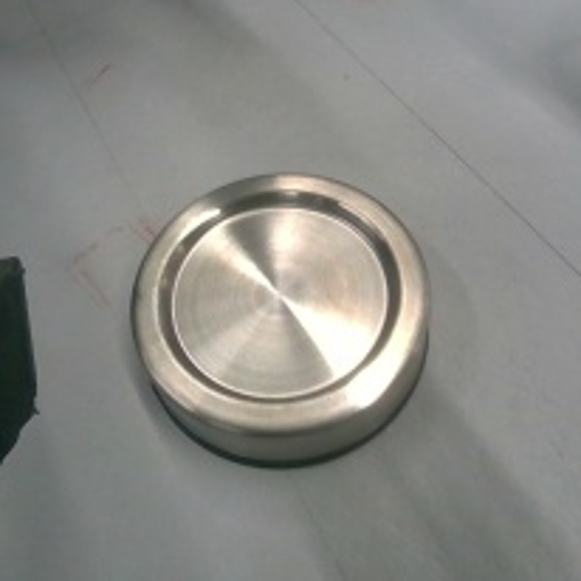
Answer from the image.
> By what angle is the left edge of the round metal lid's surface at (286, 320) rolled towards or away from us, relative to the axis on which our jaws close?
Away by 7°.
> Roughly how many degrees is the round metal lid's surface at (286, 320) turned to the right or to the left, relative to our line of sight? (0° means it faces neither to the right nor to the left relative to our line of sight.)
Left by 6°.
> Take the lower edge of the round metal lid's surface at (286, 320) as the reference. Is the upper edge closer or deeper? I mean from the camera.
Deeper.
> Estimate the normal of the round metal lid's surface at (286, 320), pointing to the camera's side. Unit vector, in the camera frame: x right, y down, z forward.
[-0.09, -0.49, -0.87]
